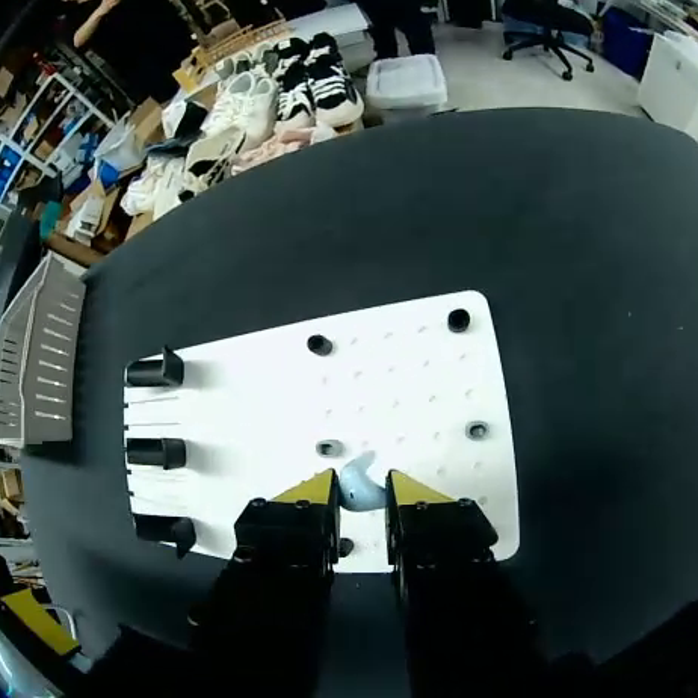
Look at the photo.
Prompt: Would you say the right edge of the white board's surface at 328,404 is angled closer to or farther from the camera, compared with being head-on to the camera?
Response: closer

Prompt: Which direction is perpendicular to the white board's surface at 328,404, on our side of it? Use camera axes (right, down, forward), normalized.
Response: [-0.28, -0.22, -0.94]

